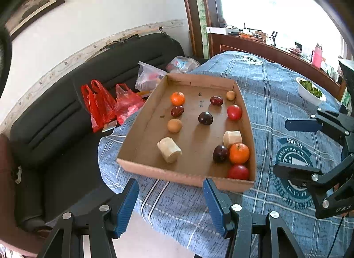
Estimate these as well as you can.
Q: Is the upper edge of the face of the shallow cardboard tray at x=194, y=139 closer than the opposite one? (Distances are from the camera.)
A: No
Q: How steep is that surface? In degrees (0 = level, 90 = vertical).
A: 1°
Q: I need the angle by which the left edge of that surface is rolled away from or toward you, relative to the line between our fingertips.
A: Away from me by 6°
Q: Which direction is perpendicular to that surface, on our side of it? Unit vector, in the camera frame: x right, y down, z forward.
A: [-0.05, -0.69, -0.72]
